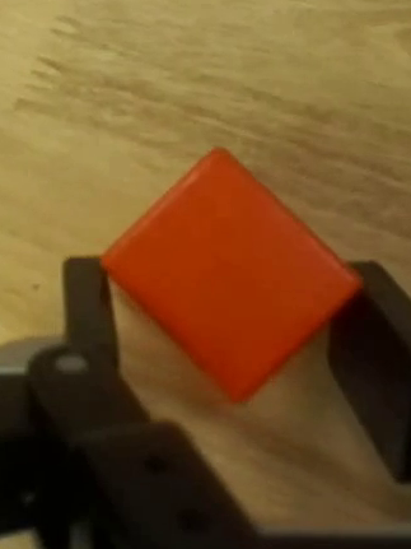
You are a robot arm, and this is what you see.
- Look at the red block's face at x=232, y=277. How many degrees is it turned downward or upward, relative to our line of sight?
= 2° upward
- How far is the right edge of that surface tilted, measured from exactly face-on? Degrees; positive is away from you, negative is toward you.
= 3
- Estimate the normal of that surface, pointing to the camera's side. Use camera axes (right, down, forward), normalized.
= (0.02, -0.03, -1.00)
